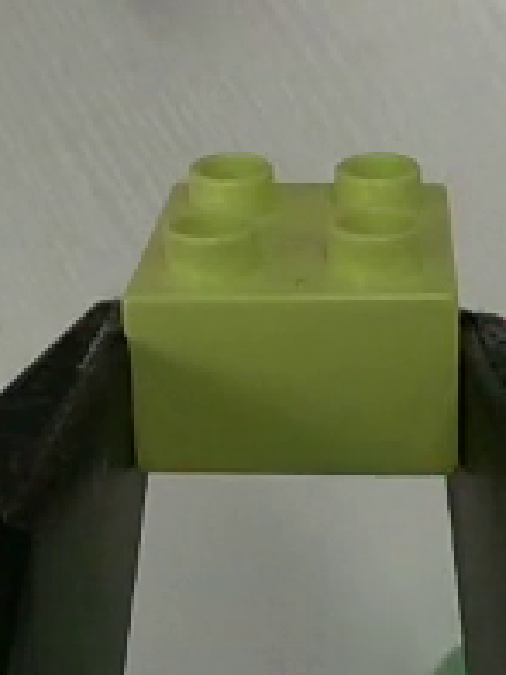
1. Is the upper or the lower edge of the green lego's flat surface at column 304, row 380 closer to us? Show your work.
Normal (right, down, forward): x=-0.09, y=0.45, z=-0.89
Result: the upper edge
